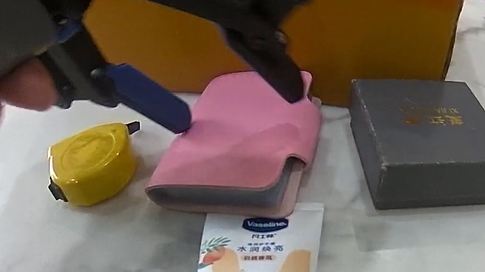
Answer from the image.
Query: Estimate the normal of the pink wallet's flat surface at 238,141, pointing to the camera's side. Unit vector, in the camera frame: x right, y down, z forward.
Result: x=-0.21, y=-0.77, z=-0.60
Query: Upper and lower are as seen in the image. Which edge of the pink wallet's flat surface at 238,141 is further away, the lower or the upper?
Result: upper
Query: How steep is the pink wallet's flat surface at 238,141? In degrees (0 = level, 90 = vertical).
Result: 7 degrees
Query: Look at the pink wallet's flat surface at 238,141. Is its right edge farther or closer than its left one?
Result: closer
